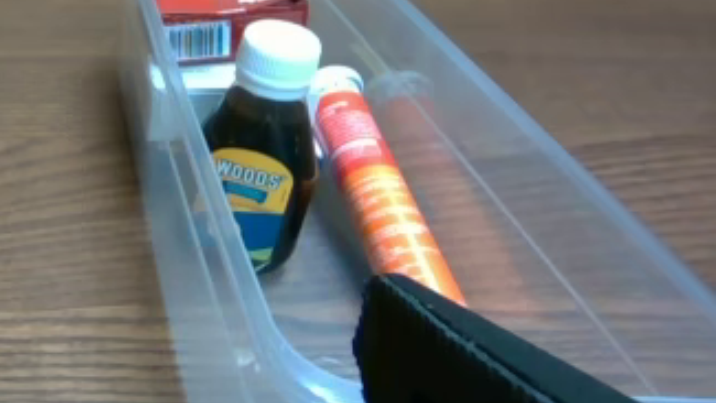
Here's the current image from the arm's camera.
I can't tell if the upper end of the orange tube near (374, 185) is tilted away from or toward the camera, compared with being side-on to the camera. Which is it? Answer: away from the camera
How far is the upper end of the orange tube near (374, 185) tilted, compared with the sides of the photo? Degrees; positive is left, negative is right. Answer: 26
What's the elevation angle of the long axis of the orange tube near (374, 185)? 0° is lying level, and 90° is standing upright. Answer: 12°
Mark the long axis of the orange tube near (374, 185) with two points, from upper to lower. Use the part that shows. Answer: (318, 70) and (436, 312)
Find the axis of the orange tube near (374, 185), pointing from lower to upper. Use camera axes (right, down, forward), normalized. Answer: (-0.31, -0.80, 0.52)
